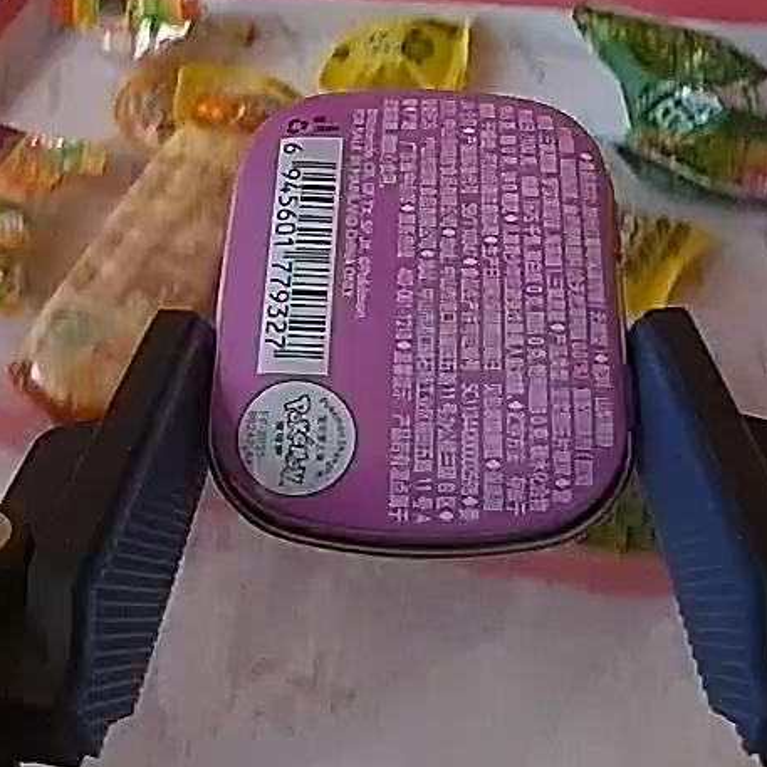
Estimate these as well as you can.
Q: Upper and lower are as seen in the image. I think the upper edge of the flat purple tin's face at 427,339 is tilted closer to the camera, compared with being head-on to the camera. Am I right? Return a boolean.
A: false
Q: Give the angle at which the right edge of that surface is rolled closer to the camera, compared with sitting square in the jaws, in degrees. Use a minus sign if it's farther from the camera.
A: -2
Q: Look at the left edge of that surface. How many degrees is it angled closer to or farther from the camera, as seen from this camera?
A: 2° closer
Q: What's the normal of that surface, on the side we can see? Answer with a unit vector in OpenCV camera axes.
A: (-0.01, -0.33, -0.95)
